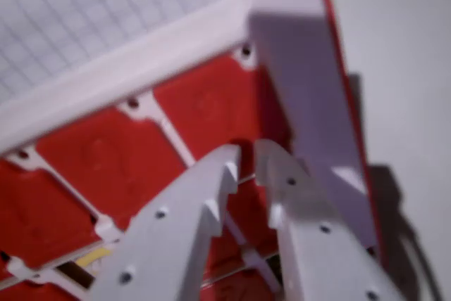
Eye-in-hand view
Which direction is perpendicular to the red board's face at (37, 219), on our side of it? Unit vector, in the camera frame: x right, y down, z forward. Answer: [0.20, 0.50, -0.84]
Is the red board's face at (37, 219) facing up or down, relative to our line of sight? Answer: Down.
